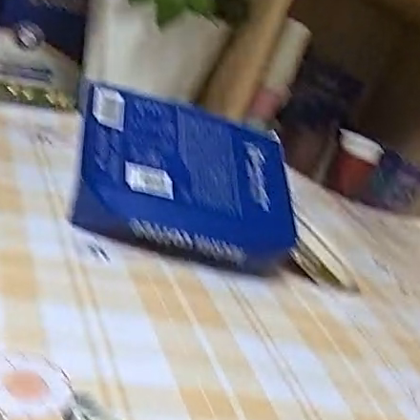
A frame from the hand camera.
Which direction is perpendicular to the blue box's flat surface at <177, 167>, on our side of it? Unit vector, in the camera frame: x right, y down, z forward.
x=0.41, y=-0.63, z=-0.66

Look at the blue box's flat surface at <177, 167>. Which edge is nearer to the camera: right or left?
the left edge

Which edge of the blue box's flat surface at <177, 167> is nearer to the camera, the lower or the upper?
the lower edge

